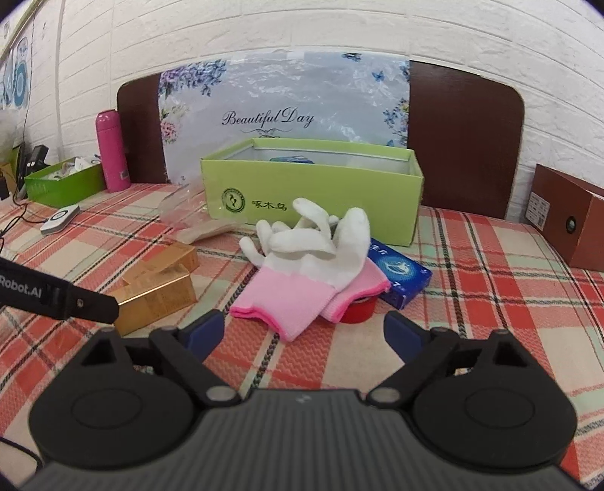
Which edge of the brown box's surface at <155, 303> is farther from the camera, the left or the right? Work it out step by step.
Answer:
Normal (right, down, forward): [0.70, 0.25, -0.67]
Result: the right edge
